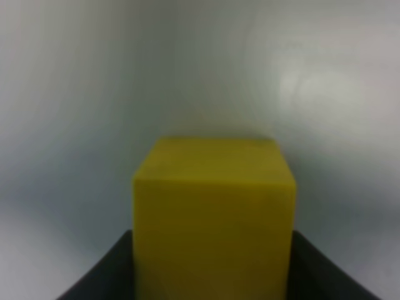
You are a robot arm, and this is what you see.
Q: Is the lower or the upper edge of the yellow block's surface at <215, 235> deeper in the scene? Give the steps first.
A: Normal (right, down, forward): x=-0.05, y=0.21, z=-0.98
Result: Lower.
